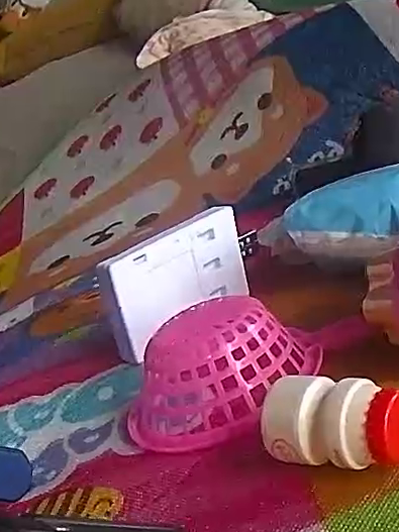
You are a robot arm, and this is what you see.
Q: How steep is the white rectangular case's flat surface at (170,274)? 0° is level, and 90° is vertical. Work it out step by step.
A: Normal (right, down, forward): (0.59, 0.04, -0.81)
Up: (-0.27, -0.93, -0.26)
Result: 89 deg
